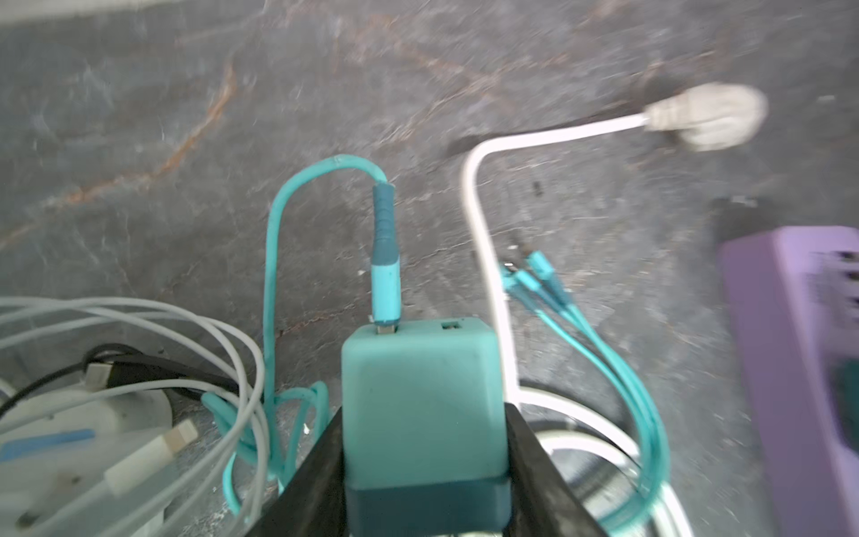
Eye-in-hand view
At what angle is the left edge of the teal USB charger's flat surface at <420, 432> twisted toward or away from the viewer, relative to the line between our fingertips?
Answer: Toward by 1°.
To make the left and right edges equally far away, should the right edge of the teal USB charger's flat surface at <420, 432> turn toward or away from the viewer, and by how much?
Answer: 0°.
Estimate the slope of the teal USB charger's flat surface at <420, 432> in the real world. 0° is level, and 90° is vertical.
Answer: 7°.
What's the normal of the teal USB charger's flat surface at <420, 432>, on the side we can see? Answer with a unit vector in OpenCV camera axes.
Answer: (0.03, -0.05, -1.00)
